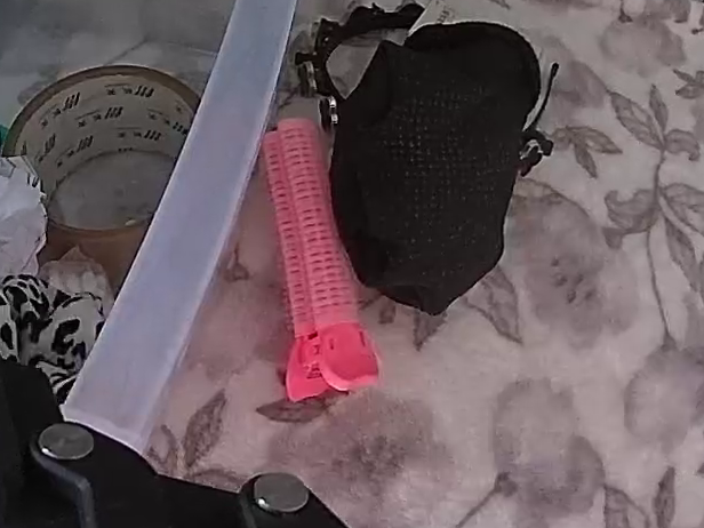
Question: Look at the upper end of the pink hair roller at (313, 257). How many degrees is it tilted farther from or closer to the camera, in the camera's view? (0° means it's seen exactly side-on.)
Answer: 12 degrees farther

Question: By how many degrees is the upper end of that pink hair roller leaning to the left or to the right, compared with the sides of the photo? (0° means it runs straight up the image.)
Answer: 10 degrees left

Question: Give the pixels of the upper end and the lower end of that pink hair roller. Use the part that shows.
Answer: (283, 119) and (332, 396)

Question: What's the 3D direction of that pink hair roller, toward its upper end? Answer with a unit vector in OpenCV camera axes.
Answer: x=-0.22, y=-0.96, z=0.18

